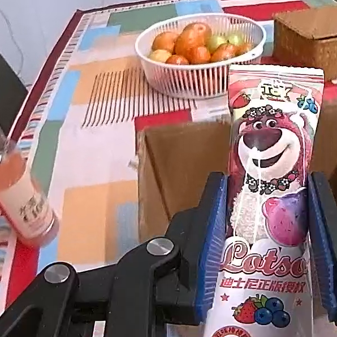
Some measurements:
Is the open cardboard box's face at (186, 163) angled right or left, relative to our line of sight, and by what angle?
Right by 5°
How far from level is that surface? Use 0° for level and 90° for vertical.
88°
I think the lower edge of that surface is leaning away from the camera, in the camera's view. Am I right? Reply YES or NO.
YES
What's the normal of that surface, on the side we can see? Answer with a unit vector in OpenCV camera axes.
x=0.03, y=0.67, z=-0.74
